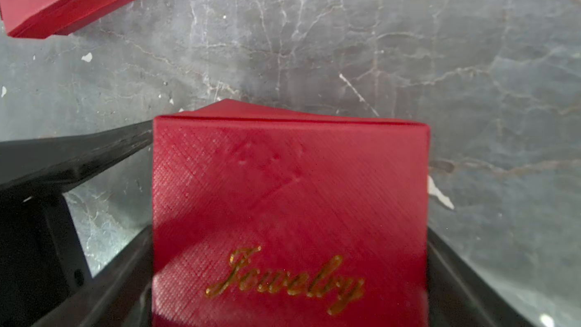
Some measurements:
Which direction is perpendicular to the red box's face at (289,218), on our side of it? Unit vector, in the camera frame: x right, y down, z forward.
x=-0.04, y=0.18, z=-0.98

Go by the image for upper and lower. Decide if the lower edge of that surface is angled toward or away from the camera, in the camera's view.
Away.

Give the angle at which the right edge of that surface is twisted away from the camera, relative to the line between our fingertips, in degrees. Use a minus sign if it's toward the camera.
-3

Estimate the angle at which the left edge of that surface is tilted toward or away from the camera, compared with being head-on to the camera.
Away by 2 degrees.

